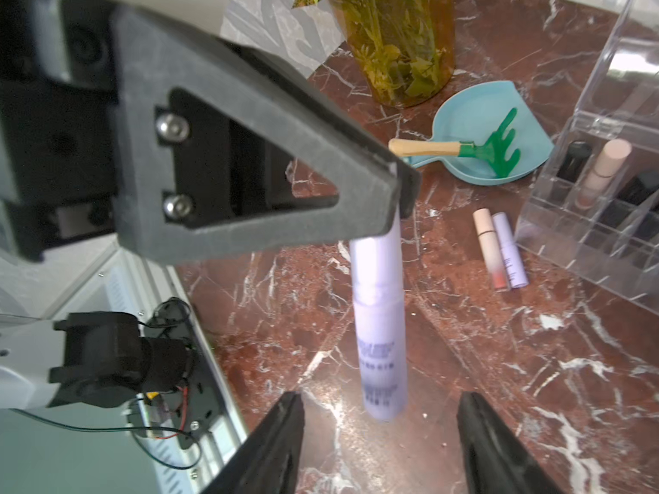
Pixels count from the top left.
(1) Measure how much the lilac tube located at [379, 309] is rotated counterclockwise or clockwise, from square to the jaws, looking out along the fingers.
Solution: Counterclockwise by 4 deg.
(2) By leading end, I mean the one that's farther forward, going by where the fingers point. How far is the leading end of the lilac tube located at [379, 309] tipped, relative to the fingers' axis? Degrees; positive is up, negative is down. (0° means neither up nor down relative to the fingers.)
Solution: 75
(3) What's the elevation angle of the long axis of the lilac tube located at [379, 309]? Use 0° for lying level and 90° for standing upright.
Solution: 33 deg.
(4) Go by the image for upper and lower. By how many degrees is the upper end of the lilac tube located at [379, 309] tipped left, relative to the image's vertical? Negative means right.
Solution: 3
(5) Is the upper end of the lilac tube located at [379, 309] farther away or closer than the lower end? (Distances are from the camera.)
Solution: Closer.
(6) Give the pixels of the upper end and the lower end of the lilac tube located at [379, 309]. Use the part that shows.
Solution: [374, 213] and [386, 420]
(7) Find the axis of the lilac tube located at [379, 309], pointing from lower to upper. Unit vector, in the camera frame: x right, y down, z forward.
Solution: [-0.10, -0.97, -0.21]
